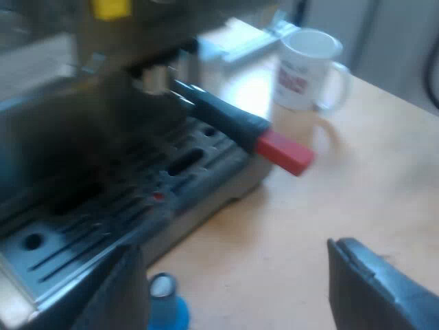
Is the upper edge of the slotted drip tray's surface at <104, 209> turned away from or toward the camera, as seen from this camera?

away from the camera

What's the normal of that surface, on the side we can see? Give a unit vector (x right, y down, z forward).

(0.08, -0.72, -0.69)

